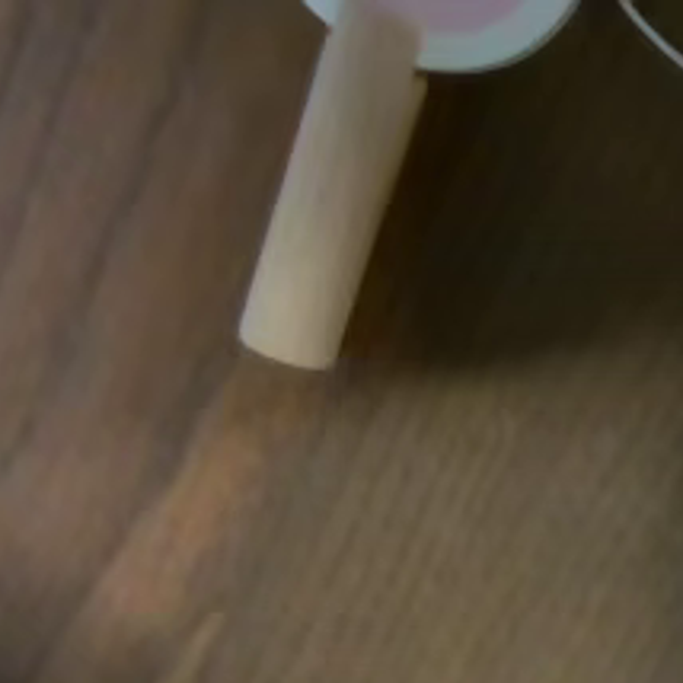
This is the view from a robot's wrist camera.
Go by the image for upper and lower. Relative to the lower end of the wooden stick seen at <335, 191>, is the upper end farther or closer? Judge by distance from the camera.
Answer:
closer
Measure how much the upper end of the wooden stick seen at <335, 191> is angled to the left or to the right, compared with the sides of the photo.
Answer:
to the right by 18°
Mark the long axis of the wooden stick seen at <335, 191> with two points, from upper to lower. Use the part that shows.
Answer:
<392, 13> and <281, 362>
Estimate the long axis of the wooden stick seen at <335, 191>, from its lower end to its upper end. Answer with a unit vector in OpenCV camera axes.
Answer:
[0.31, -0.91, -0.26]
